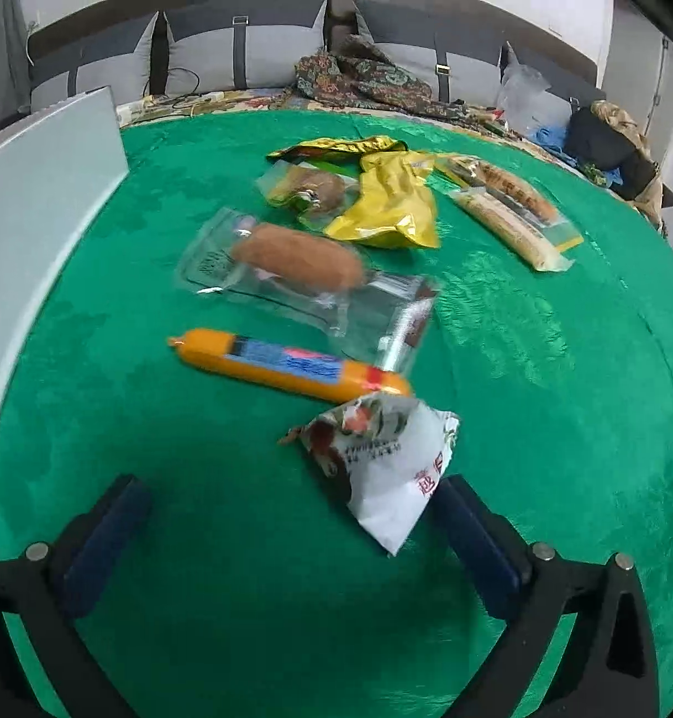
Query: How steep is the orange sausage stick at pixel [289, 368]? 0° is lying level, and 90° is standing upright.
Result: 2 degrees
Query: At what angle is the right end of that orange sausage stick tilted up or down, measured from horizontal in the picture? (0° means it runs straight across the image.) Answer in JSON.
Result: {"direction": "down", "degrees": 11}
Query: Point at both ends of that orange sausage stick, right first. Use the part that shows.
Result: [411, 393] and [168, 344]
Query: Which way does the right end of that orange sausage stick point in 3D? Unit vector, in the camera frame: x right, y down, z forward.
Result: x=0.98, y=0.19, z=-0.04
